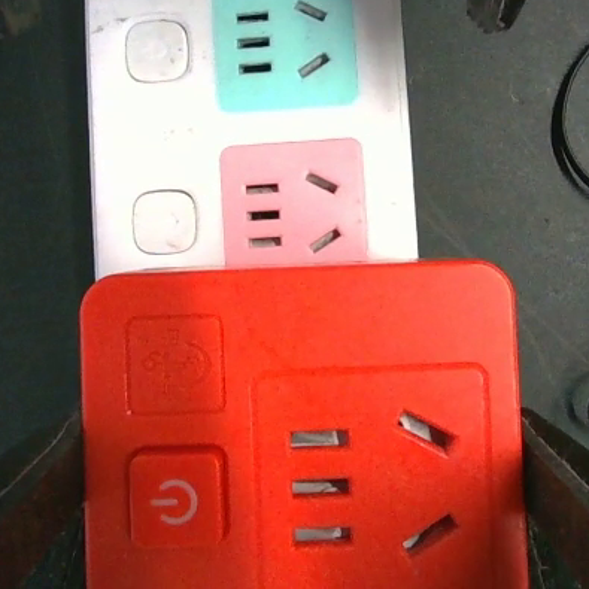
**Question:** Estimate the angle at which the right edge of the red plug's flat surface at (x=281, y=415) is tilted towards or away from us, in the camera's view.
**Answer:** 4 degrees towards us

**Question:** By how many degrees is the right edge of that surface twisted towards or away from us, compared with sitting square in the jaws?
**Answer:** 0 degrees

